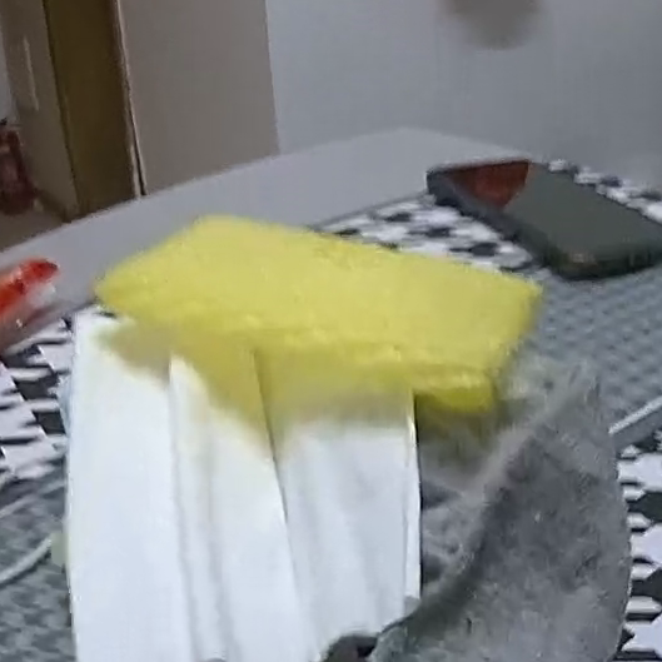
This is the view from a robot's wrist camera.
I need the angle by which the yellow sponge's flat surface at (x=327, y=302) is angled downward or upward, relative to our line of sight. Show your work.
Normal (right, down, forward): [0.01, -0.85, -0.52]
Result: 61° up

